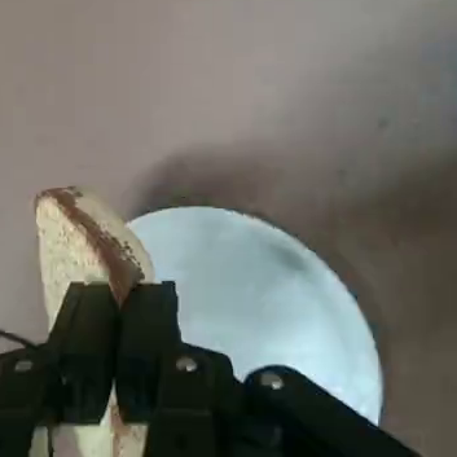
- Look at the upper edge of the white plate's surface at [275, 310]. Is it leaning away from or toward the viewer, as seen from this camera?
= Toward the viewer
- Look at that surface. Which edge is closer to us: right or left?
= The right edge
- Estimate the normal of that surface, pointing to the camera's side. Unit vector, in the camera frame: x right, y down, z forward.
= [-0.28, 0.32, -0.91]
